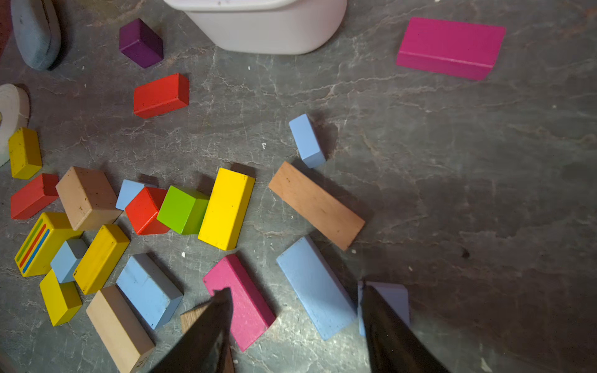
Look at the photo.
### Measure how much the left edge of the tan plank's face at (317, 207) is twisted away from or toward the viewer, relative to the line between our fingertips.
Away from the viewer by 16°.

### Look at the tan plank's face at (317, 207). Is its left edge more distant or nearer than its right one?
More distant.

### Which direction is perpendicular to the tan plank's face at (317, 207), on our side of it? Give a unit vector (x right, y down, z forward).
(-0.27, -0.13, -0.96)

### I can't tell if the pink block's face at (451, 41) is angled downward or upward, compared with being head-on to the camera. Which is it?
Upward.

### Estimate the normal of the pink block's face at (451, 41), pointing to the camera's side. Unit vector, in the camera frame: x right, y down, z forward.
(-0.28, -0.13, -0.95)

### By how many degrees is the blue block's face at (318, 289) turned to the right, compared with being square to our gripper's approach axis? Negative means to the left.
-19

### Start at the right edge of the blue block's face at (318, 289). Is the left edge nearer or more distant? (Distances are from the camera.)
More distant.

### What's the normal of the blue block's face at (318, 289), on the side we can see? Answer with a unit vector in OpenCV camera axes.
(-0.26, -0.14, -0.96)

